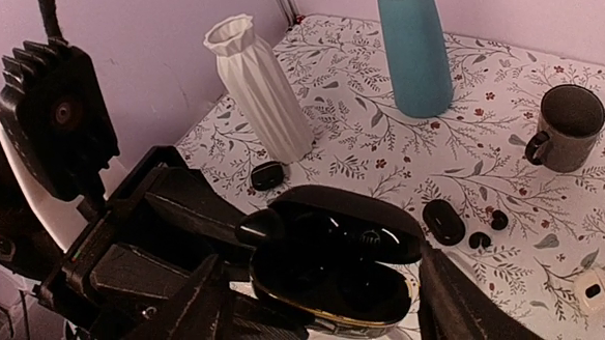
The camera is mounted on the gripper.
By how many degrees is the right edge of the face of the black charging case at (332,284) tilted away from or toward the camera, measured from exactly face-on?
away from the camera by 5°
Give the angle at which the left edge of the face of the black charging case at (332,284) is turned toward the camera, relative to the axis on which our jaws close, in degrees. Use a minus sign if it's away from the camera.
4
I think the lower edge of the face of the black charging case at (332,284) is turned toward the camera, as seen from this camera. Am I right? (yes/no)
yes
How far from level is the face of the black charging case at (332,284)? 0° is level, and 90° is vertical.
20°
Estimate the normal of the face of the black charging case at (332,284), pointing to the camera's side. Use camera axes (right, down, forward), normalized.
[0.01, -0.57, -0.82]
